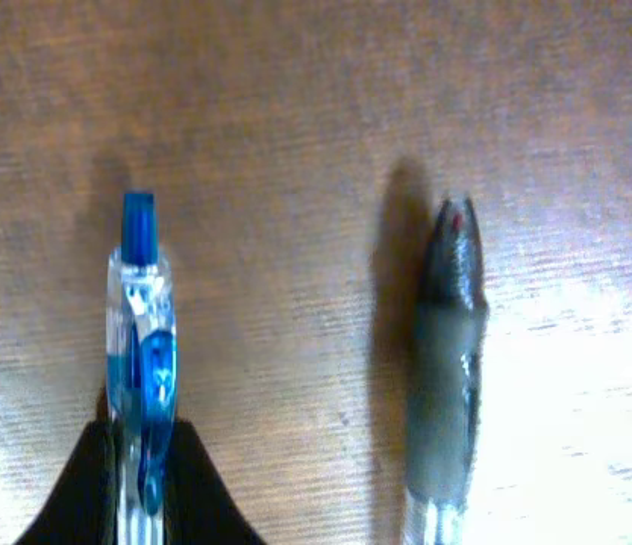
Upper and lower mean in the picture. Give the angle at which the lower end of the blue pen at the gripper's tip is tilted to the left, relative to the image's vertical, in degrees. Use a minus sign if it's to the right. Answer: -1
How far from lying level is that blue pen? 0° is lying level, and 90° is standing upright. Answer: 15 deg
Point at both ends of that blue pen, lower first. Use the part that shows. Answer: (144, 544) and (139, 192)
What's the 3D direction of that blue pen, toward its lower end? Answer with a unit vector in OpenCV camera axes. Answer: x=-0.01, y=1.00, z=0.06
